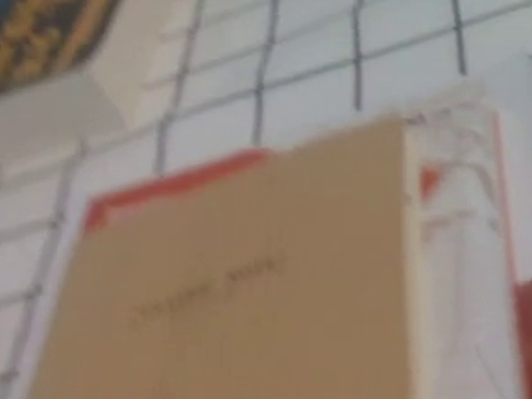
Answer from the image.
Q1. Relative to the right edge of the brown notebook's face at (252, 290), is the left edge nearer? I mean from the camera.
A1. No.

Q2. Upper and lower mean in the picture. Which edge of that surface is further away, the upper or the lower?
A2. The upper edge.

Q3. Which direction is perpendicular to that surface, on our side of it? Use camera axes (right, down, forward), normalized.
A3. (-0.47, -0.65, -0.60)

